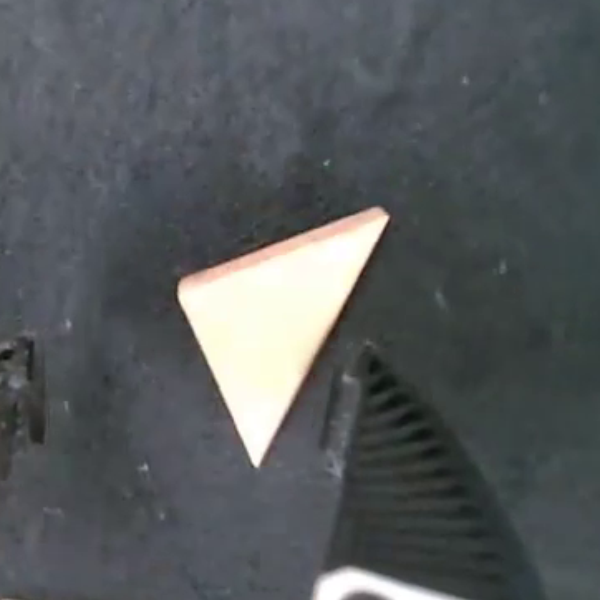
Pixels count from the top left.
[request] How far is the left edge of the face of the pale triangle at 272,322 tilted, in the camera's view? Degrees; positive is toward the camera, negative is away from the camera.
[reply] 8
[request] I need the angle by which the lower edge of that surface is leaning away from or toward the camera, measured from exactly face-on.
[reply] Away by 23°.
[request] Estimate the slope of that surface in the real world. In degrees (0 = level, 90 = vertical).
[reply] 1°.
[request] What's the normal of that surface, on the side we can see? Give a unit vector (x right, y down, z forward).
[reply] [0.16, 0.36, -0.92]
